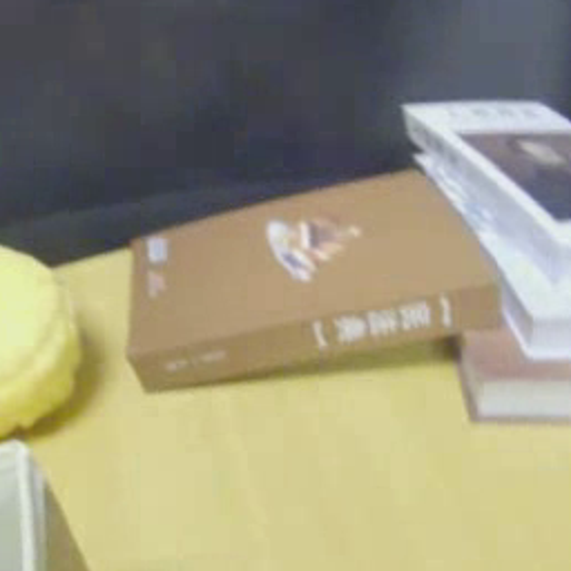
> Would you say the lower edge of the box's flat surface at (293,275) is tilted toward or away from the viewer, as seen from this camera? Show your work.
Normal (right, down, forward): [-0.25, -0.78, -0.58]
Result: Toward the viewer
